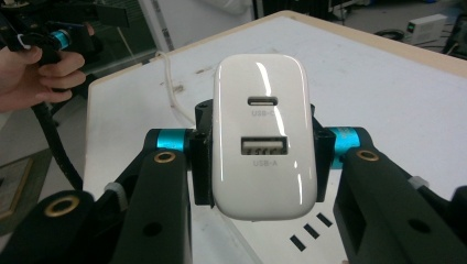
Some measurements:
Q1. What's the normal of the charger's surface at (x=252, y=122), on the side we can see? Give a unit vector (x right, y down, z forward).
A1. (-0.01, -0.20, -0.98)

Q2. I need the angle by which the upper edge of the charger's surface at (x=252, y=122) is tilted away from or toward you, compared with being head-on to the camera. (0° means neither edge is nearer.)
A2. 14 deg away

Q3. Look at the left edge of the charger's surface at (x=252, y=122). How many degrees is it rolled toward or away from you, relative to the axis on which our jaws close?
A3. 1 deg away

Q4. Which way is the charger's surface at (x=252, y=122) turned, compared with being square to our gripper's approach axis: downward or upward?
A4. up

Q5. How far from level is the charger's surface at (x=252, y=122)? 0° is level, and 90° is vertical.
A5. 38 deg

